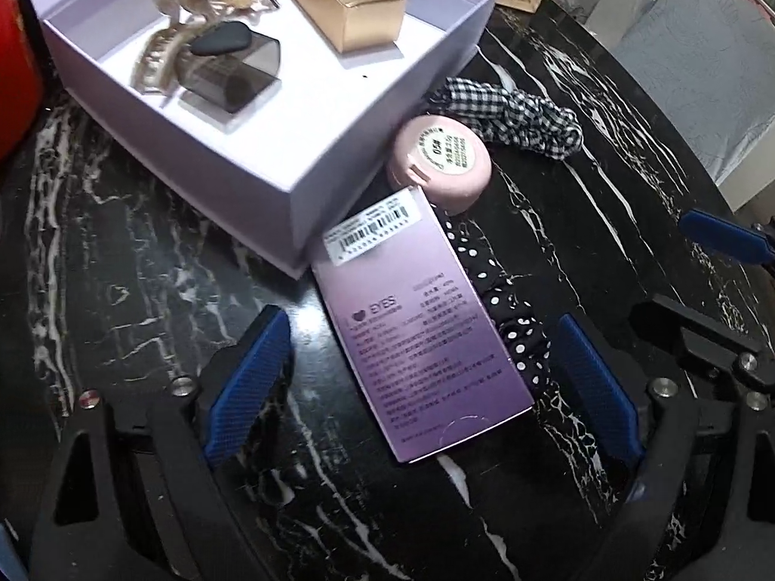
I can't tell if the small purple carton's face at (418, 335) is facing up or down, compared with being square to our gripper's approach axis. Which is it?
up
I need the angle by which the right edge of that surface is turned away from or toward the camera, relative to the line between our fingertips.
toward by 11°
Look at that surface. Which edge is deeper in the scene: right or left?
left
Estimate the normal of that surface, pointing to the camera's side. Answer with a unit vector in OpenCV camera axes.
(-0.26, -0.12, -0.96)
